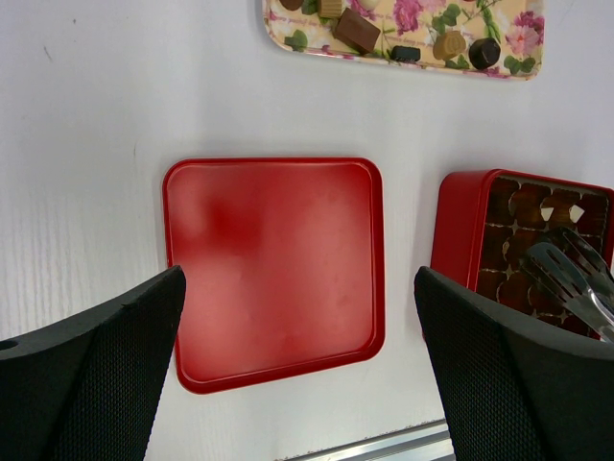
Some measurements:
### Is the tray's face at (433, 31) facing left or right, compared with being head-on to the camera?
right

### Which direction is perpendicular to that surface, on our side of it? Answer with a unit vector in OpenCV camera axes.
x=0.35, y=0.12, z=-0.93

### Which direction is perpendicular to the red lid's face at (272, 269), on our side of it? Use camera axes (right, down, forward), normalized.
x=0.35, y=0.09, z=-0.93

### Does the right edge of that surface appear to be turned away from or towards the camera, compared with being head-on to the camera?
away from the camera

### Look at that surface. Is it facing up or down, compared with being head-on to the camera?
down

